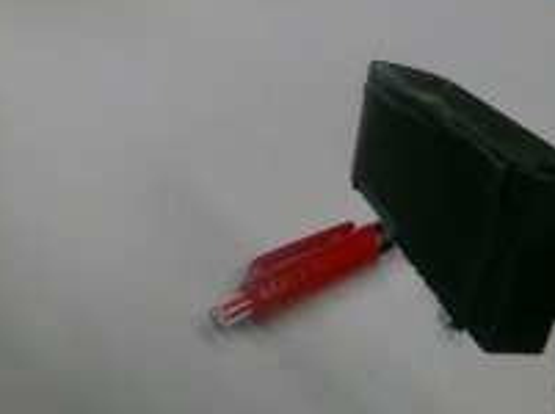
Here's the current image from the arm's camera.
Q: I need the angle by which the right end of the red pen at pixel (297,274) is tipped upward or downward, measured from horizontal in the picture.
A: 27° upward
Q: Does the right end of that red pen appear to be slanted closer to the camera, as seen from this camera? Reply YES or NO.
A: NO
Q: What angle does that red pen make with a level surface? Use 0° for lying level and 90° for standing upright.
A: 4°
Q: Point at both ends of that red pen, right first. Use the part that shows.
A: (384,228) and (212,318)
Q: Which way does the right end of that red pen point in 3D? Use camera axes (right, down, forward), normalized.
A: [0.73, -0.35, 0.58]
